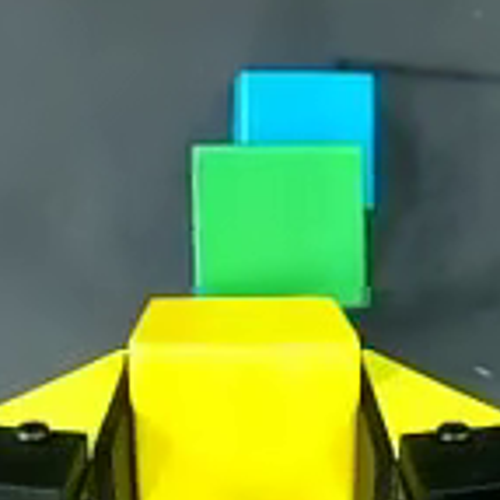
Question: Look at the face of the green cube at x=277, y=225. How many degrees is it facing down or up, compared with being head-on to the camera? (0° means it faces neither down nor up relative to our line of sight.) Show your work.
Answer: Normal (right, down, forward): (0.05, 0.13, -0.99)
Result: Down by 5°

